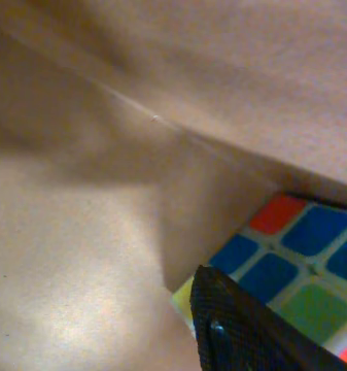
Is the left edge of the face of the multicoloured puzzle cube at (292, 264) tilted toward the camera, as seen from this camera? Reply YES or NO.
NO

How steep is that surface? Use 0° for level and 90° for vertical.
76 degrees

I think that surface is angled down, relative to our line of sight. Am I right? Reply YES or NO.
NO

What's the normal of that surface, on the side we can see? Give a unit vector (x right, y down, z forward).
(-0.52, -0.63, -0.58)

